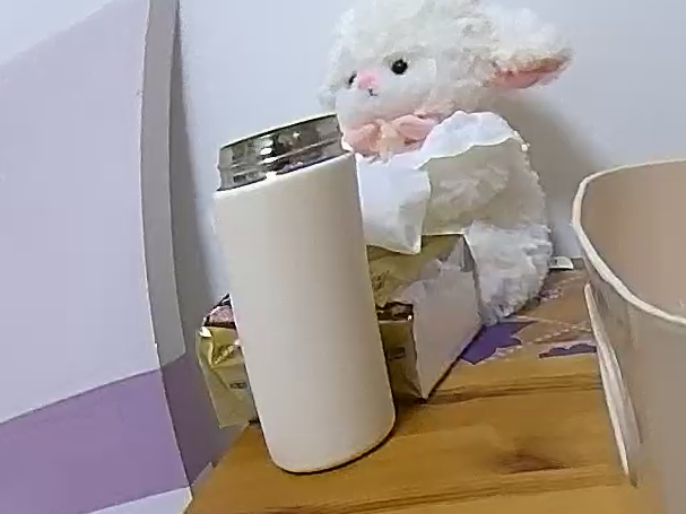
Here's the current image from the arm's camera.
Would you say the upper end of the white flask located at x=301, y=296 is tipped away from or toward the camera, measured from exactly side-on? toward the camera
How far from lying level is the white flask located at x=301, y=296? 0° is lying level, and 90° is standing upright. 88°
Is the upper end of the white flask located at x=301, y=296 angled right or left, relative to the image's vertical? left
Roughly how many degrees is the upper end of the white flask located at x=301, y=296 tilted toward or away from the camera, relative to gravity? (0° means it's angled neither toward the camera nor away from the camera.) 2° toward the camera
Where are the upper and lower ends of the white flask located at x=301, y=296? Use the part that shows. x=275, y=128 and x=341, y=463
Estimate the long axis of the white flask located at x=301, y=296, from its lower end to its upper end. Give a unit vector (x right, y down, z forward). (-0.22, -0.95, -0.23)
